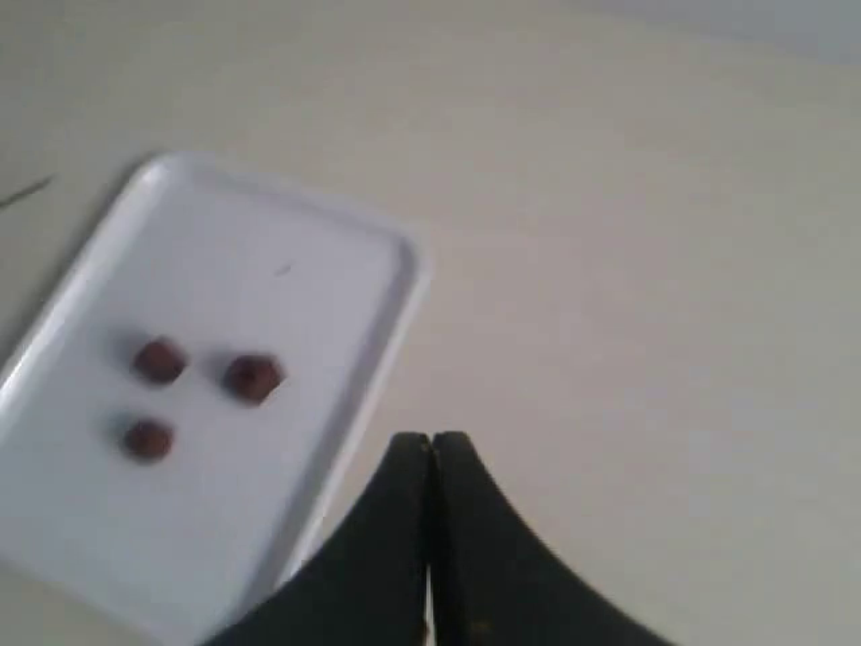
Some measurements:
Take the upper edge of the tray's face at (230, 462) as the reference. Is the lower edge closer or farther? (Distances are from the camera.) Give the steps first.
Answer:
Normal (right, down, forward): [-0.03, -0.36, -0.93]
Result: closer
